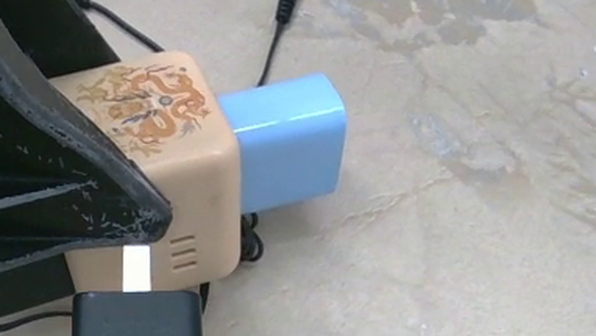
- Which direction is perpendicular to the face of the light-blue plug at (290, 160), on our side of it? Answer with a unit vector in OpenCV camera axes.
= [0.37, 0.62, -0.69]
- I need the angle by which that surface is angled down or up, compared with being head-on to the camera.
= down by 41 deg
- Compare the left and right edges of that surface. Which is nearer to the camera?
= the left edge
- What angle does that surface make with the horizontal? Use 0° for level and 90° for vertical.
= 69 deg
